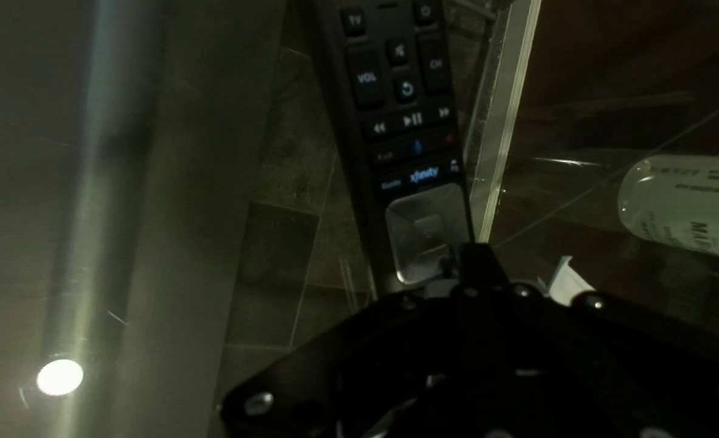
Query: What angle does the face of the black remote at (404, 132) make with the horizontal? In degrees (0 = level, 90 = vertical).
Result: 5 degrees
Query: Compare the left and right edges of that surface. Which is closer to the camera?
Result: the left edge
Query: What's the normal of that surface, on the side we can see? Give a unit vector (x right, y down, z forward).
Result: (0.25, 0.20, -0.95)
